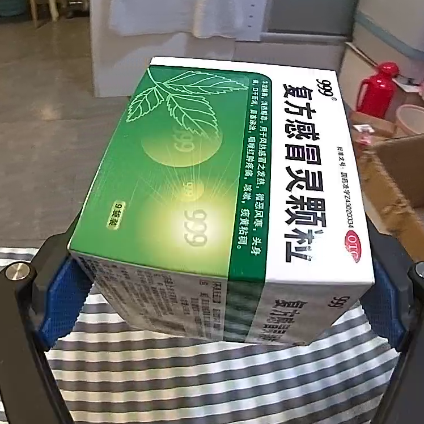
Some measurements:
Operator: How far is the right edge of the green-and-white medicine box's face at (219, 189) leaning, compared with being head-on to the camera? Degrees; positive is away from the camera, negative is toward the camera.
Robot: 2
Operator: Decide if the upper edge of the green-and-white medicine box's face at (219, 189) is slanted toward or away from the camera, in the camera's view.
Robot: Away from the camera.
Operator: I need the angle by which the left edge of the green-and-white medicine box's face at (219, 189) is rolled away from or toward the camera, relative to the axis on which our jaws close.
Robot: Toward the camera by 1°.
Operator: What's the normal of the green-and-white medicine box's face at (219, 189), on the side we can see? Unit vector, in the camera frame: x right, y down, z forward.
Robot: [0.01, -0.50, -0.87]
